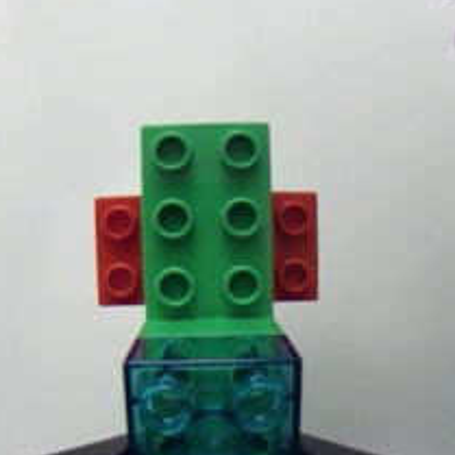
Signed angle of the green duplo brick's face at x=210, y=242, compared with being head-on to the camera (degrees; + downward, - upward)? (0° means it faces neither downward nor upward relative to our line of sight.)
-4
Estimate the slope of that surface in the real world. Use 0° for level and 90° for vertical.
29°.
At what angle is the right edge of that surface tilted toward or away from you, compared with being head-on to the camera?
2° toward.
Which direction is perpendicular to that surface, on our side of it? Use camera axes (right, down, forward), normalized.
(0.00, -0.10, -0.99)
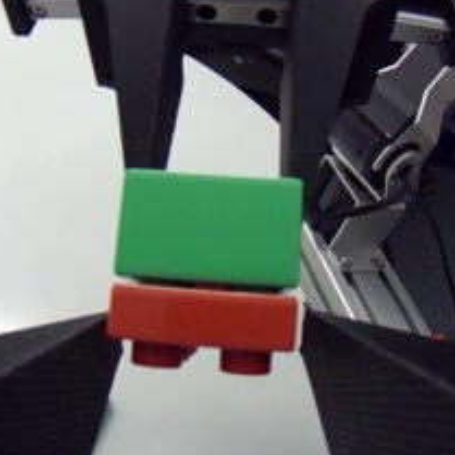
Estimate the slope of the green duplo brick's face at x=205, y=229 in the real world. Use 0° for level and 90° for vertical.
44°.
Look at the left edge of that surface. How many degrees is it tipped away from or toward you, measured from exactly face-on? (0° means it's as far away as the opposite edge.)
3° away.
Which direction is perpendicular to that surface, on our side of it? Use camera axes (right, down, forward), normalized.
(0.00, -0.15, -0.99)
